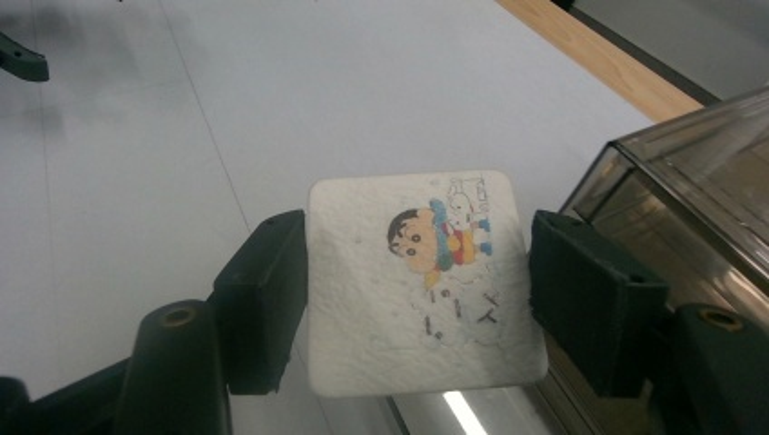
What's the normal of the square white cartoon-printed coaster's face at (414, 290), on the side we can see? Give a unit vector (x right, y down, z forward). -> (-0.04, -0.37, -0.93)
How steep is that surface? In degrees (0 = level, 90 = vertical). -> 16 degrees
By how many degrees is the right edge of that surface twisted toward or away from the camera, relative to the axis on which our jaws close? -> 3 degrees toward
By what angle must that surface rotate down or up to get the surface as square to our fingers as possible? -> Turn it 40 degrees down
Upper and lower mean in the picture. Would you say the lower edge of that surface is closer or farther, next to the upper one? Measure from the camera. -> Closer
